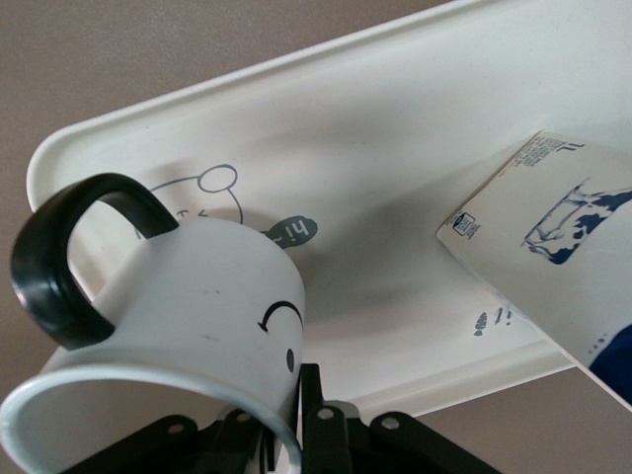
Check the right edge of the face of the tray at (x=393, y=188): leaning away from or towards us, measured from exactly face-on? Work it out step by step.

Normal (right, down, forward): x=0.10, y=0.39, z=-0.92
Result: away

